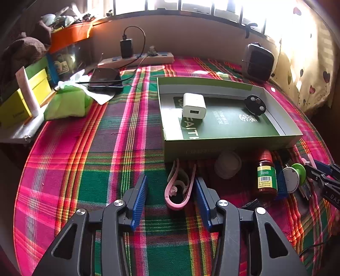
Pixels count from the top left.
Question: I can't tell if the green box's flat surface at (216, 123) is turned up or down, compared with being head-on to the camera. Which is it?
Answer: Up.

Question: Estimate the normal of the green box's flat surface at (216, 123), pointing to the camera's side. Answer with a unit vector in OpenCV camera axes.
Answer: (0.04, -0.65, -0.76)

